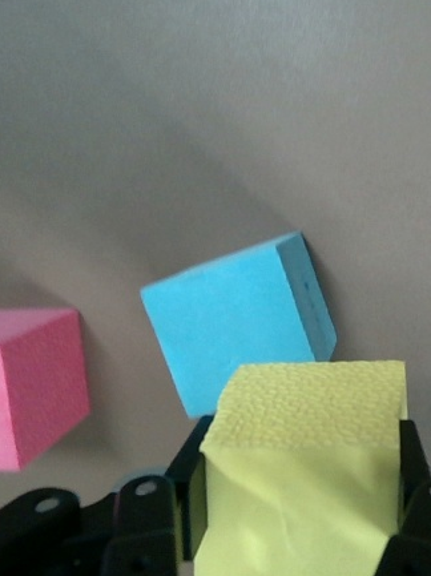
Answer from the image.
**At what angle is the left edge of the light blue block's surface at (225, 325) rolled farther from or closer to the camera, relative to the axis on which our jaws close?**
4 degrees farther

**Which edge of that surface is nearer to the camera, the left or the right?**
right

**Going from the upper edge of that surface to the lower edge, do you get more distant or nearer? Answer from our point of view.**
more distant

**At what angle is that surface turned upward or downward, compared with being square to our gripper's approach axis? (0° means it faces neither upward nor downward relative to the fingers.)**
5 degrees down

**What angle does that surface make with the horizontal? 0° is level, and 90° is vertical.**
1 degree

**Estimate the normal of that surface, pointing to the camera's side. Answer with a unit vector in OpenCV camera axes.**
x=-0.30, y=0.22, z=-0.93

